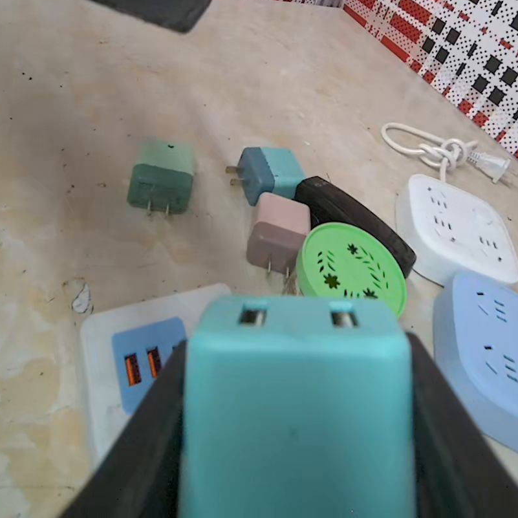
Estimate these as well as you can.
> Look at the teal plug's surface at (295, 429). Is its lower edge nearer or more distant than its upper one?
more distant
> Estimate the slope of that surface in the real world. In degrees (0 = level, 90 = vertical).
53 deg
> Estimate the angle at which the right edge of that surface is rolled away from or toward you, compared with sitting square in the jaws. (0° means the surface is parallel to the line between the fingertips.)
1 deg toward me
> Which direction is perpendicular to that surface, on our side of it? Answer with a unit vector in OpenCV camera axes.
(-0.08, 0.17, -0.98)
